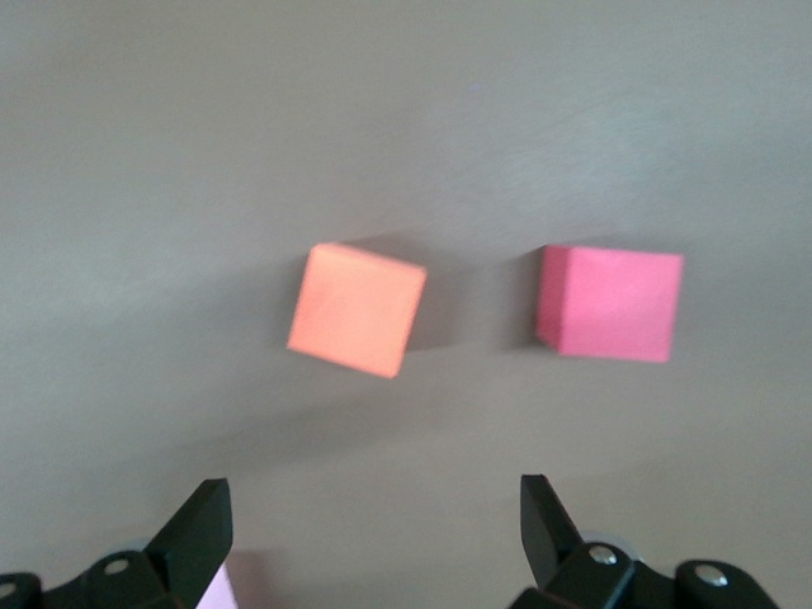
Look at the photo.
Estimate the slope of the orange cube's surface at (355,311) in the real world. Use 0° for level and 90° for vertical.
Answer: 1 degree
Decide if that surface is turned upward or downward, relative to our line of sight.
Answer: downward
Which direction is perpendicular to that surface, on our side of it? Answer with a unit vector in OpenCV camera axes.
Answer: [-0.03, 0.15, -0.99]
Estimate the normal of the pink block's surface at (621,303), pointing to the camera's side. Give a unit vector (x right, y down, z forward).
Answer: [-0.04, 0.14, -0.99]
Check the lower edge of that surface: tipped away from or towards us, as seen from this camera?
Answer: away from us
